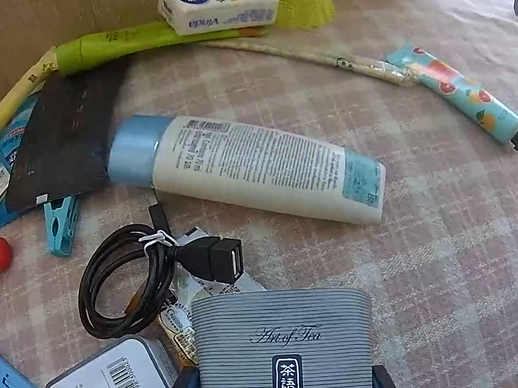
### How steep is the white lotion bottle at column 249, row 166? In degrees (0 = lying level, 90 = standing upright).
4 degrees

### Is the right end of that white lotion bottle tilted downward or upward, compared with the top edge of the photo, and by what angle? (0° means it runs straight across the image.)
down by 11 degrees

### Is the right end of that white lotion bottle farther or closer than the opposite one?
closer

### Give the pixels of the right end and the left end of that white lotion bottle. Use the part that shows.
column 386, row 199 and column 110, row 147

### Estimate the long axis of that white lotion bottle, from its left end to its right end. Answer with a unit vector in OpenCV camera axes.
(0.97, 0.20, -0.09)

